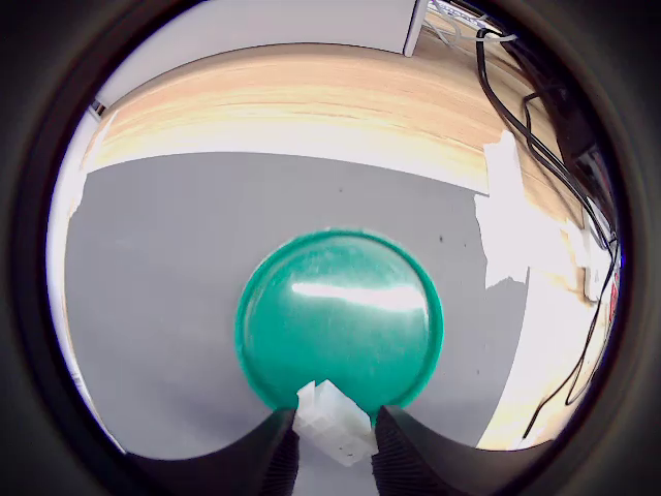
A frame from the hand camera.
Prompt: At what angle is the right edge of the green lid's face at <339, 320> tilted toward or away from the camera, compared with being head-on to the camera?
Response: 0 degrees.

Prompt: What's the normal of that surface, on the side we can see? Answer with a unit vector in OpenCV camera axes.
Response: (-0.03, -0.13, -0.99)

